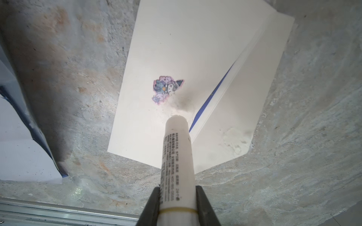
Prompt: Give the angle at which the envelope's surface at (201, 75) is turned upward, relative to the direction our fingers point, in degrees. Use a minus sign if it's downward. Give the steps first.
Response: Normal (right, down, forward): x=0.06, y=0.47, z=-0.88
Fingers: x=-0.05, y=-0.39, z=0.92
Result: -5

